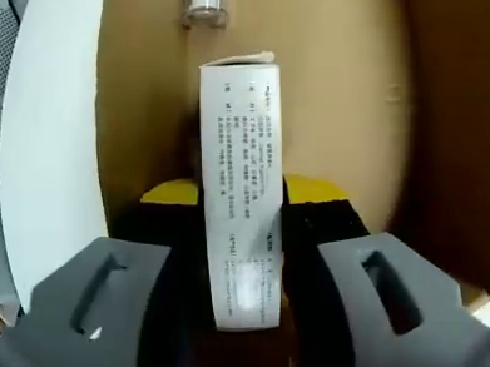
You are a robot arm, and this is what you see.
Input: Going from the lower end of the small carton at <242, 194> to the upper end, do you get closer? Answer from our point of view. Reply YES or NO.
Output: YES
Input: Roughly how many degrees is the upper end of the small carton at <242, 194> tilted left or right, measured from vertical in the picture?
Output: 1° left
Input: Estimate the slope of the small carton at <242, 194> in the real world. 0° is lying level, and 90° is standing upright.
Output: 1°
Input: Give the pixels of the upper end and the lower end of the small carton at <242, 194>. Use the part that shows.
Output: <239, 53> and <246, 331>
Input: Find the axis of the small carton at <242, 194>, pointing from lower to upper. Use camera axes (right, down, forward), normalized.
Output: [-0.02, -0.96, -0.29]
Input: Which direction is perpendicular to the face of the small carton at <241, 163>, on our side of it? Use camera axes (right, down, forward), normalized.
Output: [0.07, 0.31, -0.95]
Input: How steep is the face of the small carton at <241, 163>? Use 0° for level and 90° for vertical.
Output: 8°
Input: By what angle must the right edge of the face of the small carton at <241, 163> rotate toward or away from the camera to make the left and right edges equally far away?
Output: turn it 3° toward the camera
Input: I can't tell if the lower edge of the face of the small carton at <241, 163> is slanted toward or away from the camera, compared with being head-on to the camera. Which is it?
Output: away from the camera
